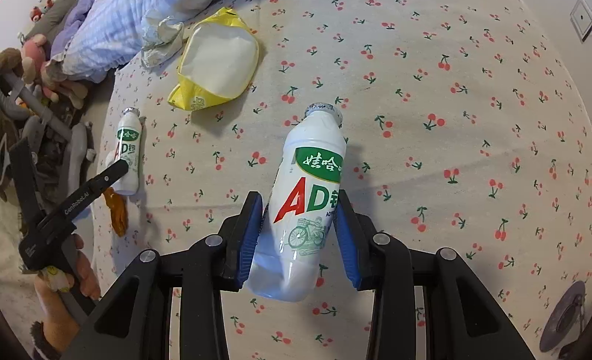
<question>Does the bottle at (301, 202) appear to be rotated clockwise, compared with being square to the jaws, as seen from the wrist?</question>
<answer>Yep.</answer>
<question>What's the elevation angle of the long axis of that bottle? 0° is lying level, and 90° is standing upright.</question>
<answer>11°.</answer>
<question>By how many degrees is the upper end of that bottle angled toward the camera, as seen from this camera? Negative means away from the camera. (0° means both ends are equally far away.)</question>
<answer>-13</answer>
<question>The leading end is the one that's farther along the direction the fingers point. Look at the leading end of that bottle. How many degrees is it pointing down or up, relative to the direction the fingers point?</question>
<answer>Up by 49°.</answer>
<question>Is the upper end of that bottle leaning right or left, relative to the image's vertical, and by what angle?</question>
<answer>Right by 16°.</answer>
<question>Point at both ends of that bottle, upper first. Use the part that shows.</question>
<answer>(327, 103) and (272, 299)</answer>
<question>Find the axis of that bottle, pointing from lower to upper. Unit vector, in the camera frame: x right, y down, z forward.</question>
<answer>[0.27, -0.92, 0.27]</answer>
